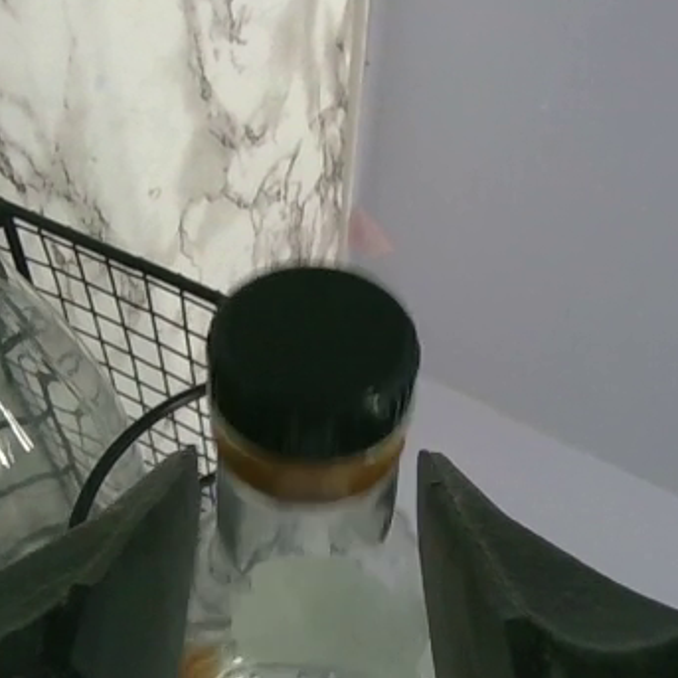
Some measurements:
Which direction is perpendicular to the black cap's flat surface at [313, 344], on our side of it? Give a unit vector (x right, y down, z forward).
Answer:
[0.05, -0.67, -0.74]
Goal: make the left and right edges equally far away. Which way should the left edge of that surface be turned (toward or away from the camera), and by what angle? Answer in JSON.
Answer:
{"turn": "away", "degrees": 2}
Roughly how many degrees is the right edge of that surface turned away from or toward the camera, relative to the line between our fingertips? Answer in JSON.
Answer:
{"direction": "away", "degrees": 4}
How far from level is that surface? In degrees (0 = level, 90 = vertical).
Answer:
89°
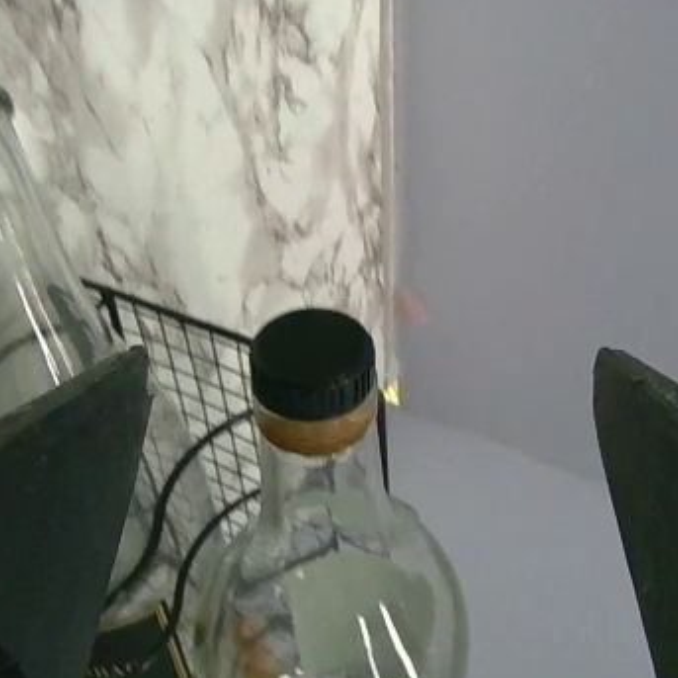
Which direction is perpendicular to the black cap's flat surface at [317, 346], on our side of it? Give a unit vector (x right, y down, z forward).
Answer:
[-0.06, -0.69, -0.72]
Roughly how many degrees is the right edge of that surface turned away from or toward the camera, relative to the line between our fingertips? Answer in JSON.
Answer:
{"direction": "away", "degrees": 1}
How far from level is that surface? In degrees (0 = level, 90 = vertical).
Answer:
87°
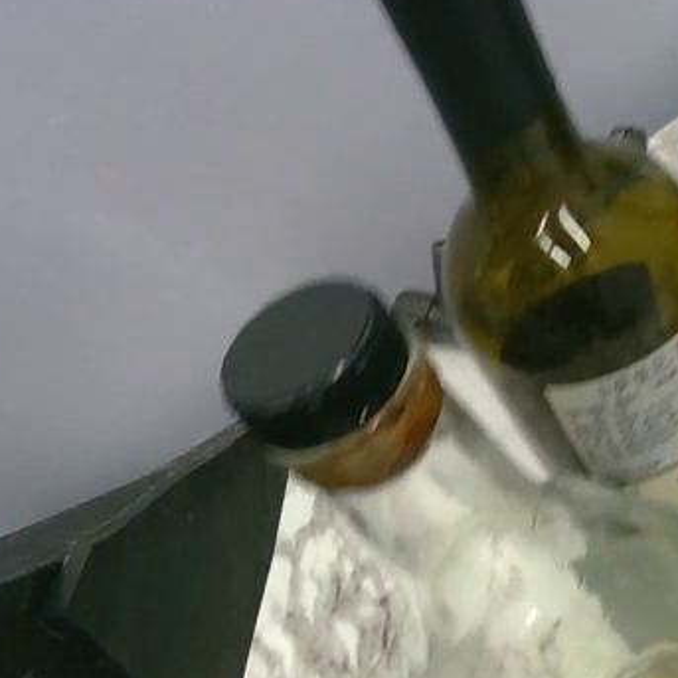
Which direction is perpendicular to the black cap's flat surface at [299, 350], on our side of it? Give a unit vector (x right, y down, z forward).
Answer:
[-0.49, -0.62, -0.61]
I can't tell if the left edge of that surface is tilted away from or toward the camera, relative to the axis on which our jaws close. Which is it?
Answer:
away
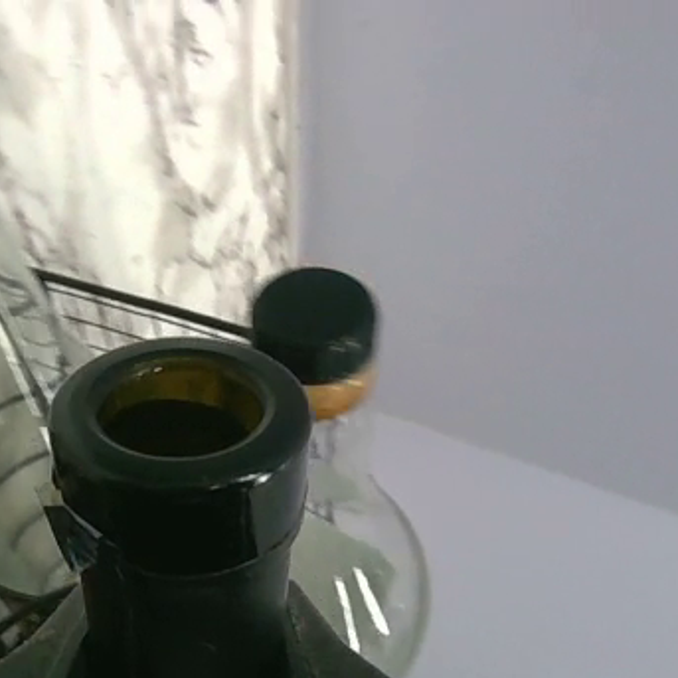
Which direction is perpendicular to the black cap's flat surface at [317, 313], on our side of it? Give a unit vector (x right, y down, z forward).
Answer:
[0.05, -0.68, -0.74]
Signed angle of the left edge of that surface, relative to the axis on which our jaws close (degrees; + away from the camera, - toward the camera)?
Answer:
2
